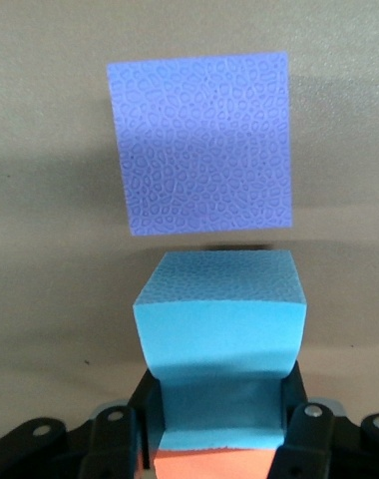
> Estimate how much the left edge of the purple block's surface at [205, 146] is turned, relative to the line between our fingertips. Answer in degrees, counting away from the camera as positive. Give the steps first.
Normal (right, down, forward): (-0.16, 0.30, -0.94)
Line between the fingertips: (0.99, -0.01, -0.15)
Result: 1
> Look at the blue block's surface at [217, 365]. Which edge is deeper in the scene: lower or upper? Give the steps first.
Normal (right, down, forward): (-0.16, 0.23, -0.96)
Result: Lower
